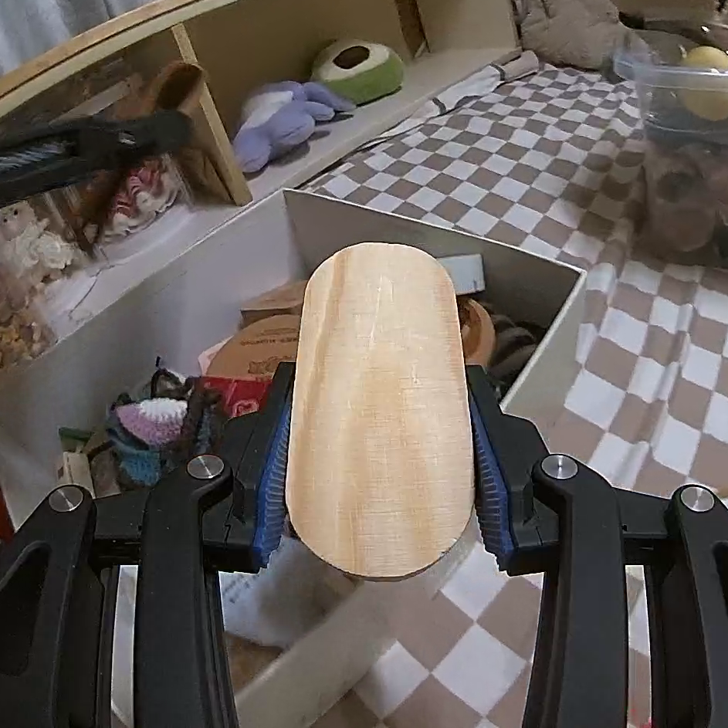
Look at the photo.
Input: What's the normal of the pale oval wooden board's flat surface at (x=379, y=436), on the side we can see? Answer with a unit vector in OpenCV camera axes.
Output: [-0.06, -0.48, -0.88]
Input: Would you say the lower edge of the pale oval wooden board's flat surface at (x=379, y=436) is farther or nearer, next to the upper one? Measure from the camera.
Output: Nearer.
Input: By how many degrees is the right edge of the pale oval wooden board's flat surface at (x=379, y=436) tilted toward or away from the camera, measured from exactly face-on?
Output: Toward by 2 degrees.
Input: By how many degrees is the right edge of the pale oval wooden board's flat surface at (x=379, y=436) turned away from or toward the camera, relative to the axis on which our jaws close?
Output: Toward by 2 degrees.
